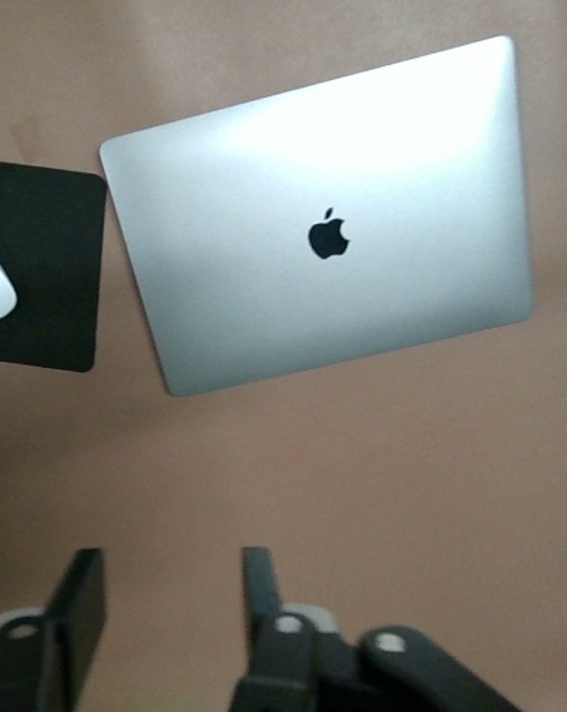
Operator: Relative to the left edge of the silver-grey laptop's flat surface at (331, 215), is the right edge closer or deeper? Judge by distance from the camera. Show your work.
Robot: Normal (right, down, forward): [0.12, 0.31, -0.94]
Result: deeper
